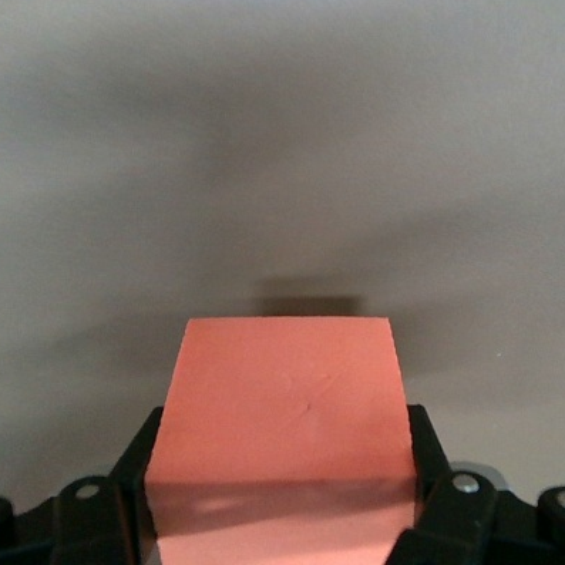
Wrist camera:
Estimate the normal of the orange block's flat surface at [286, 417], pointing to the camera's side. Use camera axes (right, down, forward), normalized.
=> x=-0.09, y=-0.84, z=-0.54
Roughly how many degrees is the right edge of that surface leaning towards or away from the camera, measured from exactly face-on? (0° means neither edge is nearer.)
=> towards by 7°
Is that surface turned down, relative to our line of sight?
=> no
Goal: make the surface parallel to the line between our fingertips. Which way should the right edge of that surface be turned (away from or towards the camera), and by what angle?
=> turn it away from the camera by 2°
